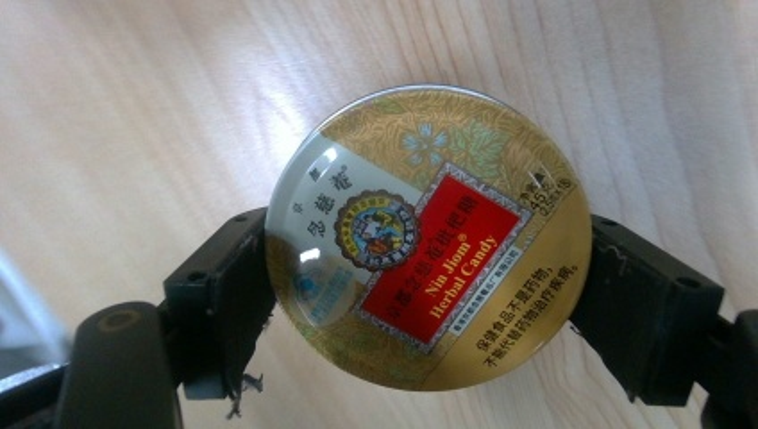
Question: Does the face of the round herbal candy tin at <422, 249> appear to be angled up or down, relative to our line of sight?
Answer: down

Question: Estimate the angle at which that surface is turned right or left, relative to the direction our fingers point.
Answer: 4° left

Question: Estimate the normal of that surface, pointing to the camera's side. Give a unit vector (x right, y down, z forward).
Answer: [-0.06, 0.25, -0.97]

